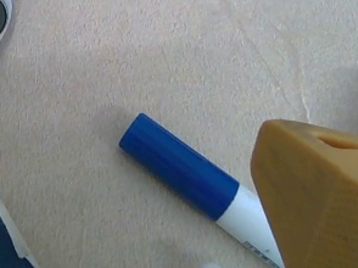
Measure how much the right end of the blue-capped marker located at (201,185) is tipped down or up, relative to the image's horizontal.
down by 39 degrees
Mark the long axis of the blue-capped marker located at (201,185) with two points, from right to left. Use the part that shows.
(289,257) and (128,126)
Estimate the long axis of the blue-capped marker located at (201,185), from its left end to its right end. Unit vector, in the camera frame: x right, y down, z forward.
(0.79, 0.61, -0.03)
